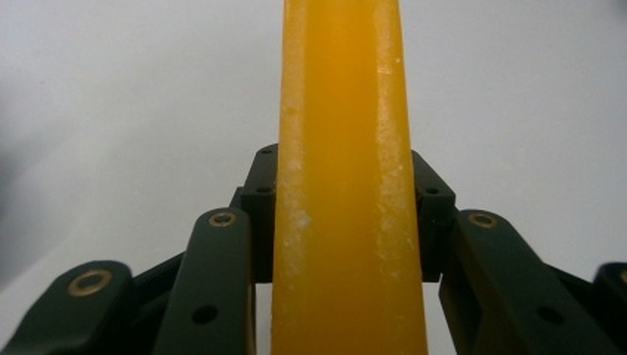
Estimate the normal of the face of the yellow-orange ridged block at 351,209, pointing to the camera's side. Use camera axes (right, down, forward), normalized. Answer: (0.00, -0.27, -0.96)
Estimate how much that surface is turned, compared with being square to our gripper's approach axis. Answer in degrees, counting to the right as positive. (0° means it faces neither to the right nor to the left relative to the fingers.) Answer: 0
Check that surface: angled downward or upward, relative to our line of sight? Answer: Up
